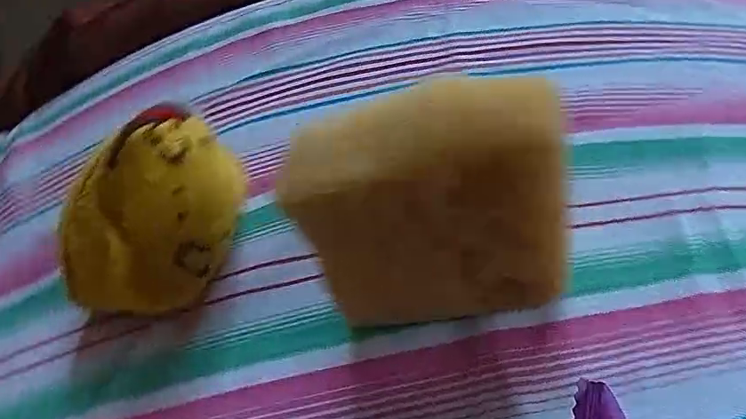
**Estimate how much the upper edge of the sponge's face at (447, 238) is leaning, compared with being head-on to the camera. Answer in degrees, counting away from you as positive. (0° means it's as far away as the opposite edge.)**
-56

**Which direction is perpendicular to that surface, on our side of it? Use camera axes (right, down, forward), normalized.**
[-0.07, 0.80, -0.60]

